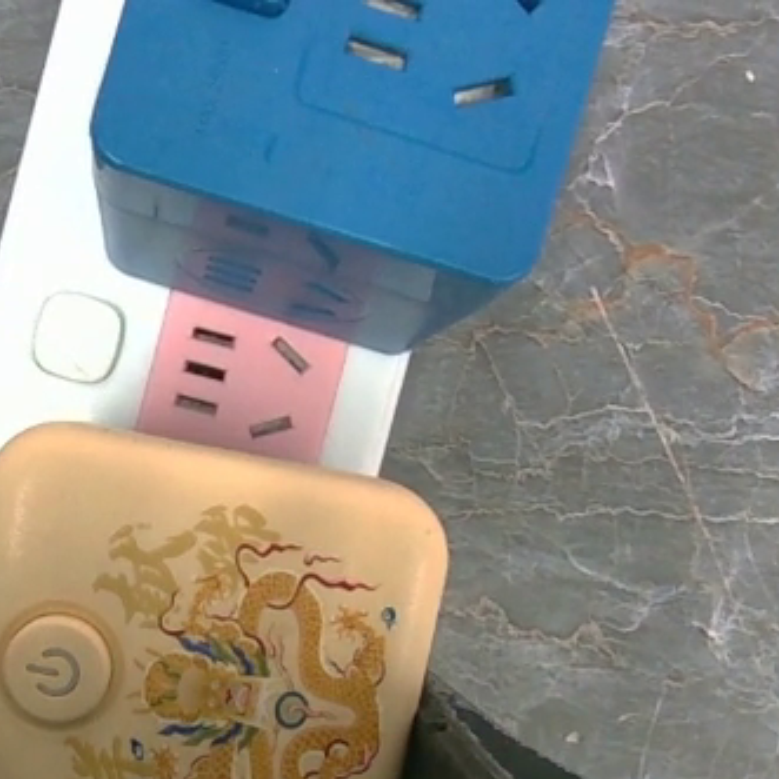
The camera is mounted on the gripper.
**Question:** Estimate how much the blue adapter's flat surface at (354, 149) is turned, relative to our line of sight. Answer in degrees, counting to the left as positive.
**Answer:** -12

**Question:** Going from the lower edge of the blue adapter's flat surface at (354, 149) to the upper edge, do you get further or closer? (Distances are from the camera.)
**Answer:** Further.

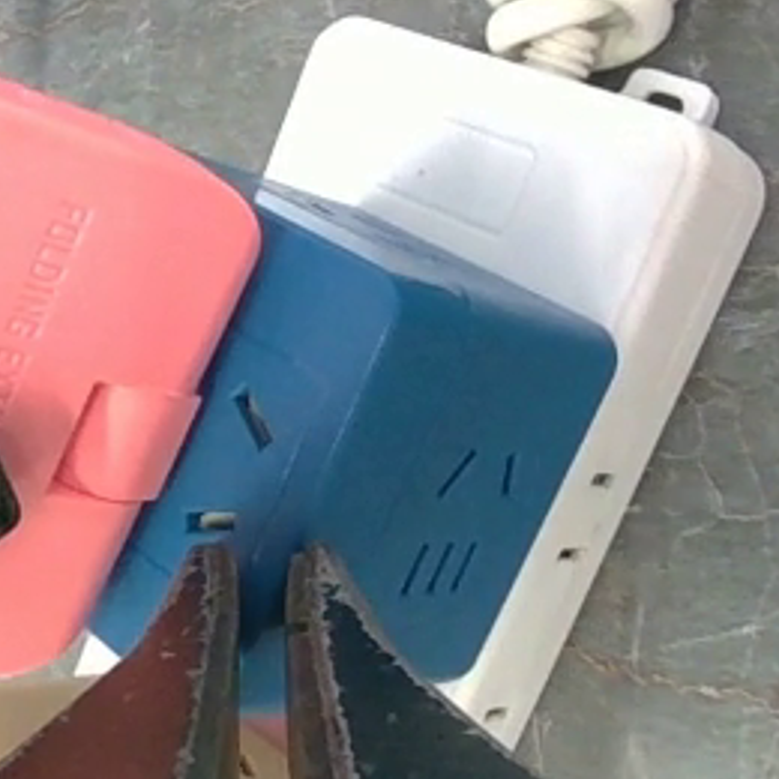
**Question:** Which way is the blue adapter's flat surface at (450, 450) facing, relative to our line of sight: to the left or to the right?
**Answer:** Right.

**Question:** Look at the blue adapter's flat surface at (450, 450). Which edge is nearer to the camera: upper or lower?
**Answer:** Upper.

